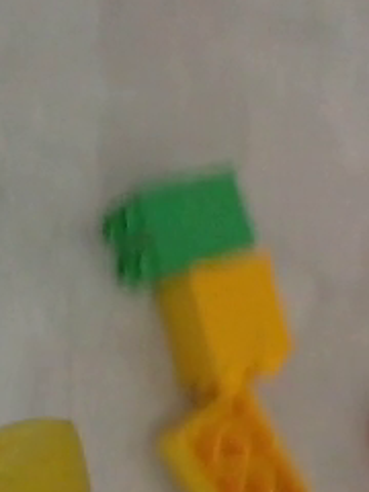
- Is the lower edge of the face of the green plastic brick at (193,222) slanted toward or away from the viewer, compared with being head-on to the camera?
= toward
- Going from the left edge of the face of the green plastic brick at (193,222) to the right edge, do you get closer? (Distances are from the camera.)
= no
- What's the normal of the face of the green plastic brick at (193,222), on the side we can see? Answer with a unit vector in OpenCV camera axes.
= [0.40, -0.23, -0.89]
